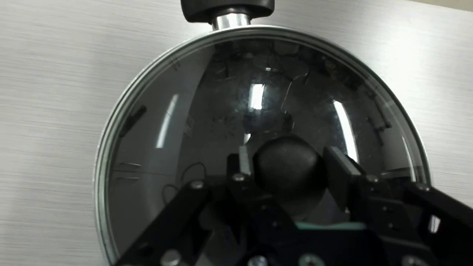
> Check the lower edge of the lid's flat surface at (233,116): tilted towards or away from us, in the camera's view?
towards us
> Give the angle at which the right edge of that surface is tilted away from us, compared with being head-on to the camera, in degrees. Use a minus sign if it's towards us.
-1
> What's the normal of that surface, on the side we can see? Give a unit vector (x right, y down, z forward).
x=-0.01, y=-0.11, z=-0.99
